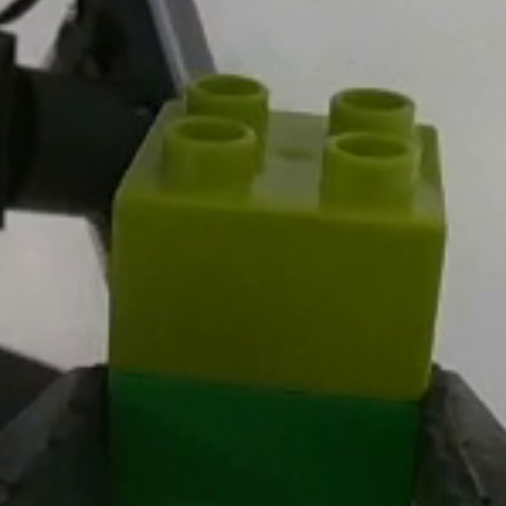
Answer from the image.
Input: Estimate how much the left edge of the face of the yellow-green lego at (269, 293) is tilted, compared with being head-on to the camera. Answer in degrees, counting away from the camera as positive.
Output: 5
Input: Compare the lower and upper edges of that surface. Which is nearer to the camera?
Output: Upper.
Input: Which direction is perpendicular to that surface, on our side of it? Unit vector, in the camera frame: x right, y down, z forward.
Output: [-0.09, 0.38, -0.92]
